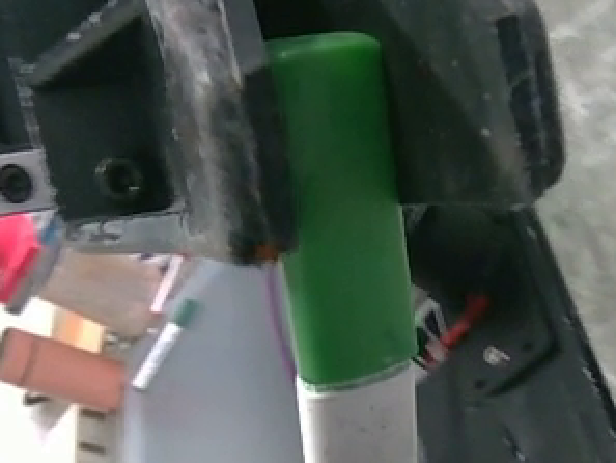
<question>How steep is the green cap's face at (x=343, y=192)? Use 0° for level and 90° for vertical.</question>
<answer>82 degrees</answer>
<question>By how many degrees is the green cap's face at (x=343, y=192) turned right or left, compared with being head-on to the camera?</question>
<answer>right by 8 degrees</answer>
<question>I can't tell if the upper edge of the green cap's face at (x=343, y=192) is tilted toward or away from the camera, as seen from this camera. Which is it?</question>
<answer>toward</answer>
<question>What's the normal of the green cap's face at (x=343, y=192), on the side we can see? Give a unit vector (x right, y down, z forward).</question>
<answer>(0.09, 0.48, -0.87)</answer>
